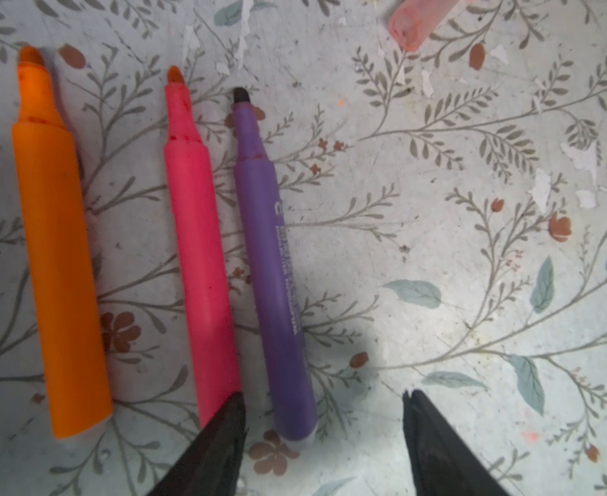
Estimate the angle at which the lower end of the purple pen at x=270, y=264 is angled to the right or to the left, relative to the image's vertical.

9° to the right

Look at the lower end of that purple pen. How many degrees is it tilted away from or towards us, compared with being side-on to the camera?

2° away from us

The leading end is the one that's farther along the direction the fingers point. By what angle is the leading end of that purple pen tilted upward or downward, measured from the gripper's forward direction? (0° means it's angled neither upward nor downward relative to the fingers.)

64° upward

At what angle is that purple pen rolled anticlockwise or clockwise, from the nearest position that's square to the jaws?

10° anticlockwise

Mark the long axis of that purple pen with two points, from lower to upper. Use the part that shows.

x=299, y=446 and x=242, y=87

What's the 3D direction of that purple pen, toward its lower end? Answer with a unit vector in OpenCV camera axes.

[0.17, 0.99, -0.01]

